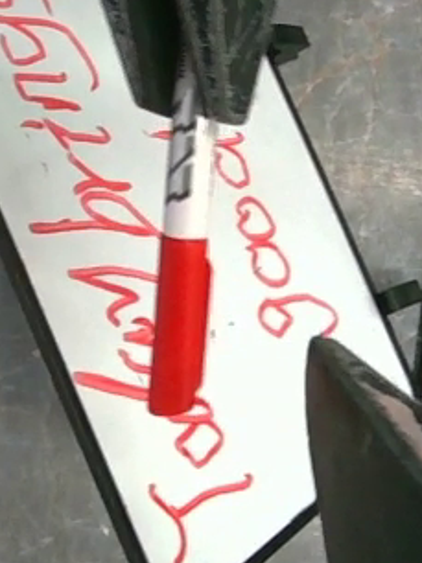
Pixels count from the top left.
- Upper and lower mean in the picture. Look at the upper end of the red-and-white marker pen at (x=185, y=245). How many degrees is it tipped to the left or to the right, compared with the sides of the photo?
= 4 degrees to the right
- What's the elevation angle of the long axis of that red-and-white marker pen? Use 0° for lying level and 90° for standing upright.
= 17 degrees
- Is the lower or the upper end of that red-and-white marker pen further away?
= The lower end
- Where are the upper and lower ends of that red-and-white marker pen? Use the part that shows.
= (x=196, y=71) and (x=173, y=417)
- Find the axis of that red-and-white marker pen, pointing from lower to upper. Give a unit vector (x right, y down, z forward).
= x=0.07, y=-0.96, z=-0.27
